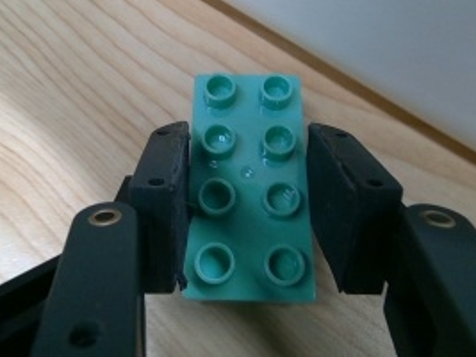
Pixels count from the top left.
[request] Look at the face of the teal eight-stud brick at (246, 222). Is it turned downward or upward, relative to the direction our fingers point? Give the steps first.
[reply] Normal (right, down, forward): x=0.01, y=-0.35, z=-0.94
Fingers: x=-0.06, y=-0.39, z=0.92
Result: upward
